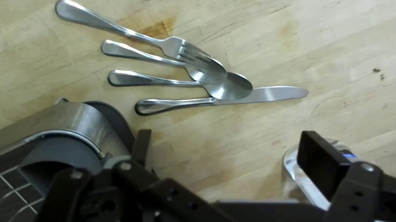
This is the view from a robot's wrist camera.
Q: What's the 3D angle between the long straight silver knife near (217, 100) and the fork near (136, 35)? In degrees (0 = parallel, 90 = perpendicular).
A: 25 degrees
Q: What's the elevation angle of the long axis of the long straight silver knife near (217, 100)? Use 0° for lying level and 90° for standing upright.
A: 0 degrees
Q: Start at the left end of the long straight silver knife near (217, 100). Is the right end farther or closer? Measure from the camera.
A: Farther
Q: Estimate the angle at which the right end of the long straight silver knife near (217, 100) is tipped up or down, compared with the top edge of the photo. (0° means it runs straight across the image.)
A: Up by 6 degrees
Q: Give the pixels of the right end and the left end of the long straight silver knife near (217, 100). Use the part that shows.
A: (308, 91) and (135, 109)
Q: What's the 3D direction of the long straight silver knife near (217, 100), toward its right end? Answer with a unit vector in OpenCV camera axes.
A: (0.99, -0.10, 0.12)
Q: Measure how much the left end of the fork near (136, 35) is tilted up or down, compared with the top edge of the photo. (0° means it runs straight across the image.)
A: Up by 19 degrees
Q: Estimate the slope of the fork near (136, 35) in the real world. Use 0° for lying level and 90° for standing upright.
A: 1 degree
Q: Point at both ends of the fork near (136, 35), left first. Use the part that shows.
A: (54, 6) and (209, 60)
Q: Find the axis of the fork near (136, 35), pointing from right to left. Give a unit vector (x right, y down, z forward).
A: (-0.91, -0.27, -0.31)
